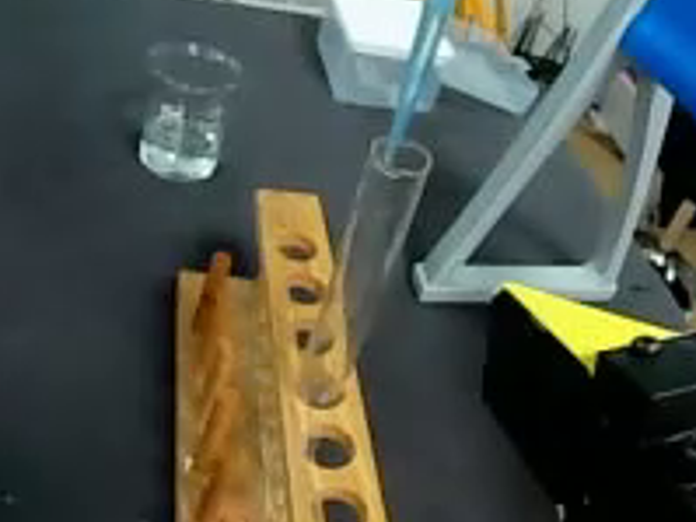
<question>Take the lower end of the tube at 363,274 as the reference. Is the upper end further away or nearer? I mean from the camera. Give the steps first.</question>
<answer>Ends: upper 406,139; lower 316,406
Axis, lower to upper (right, down, forward): x=0.21, y=-0.70, z=-0.68
Result: nearer</answer>
